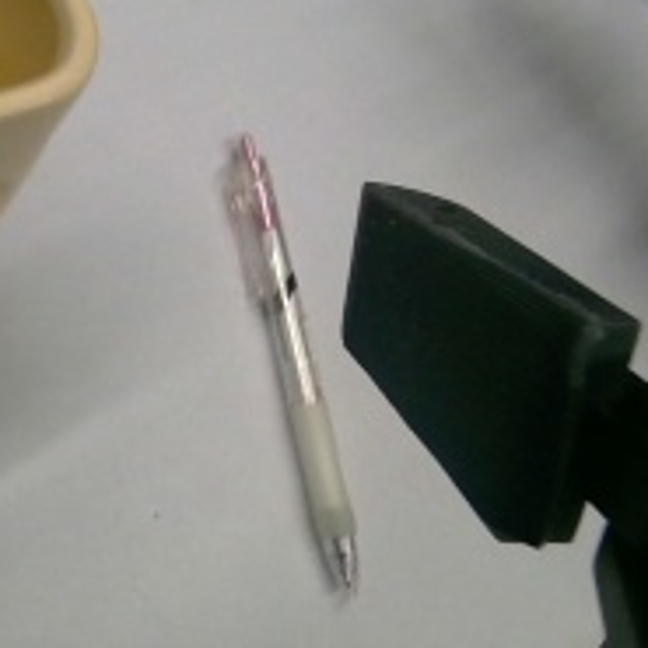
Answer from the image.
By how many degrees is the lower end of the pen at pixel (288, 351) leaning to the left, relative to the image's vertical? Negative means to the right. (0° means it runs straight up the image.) -14
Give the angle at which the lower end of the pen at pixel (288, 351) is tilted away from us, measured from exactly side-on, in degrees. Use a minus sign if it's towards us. -10
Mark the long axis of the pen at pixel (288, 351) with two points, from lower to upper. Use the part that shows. (349, 593) and (234, 137)
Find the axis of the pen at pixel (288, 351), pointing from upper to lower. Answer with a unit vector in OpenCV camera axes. [0.24, 0.95, -0.19]
